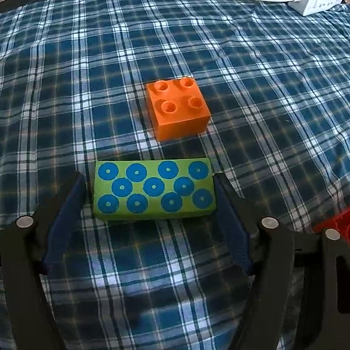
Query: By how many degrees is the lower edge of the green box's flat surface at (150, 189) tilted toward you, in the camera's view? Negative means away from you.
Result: 14
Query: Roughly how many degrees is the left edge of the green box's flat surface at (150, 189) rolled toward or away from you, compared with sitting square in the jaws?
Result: away from me by 1°
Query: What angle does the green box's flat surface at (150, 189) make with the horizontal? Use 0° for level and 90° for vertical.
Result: 3°
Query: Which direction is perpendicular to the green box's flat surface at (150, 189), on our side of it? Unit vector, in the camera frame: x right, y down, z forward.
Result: x=0.10, y=-0.30, z=-0.95
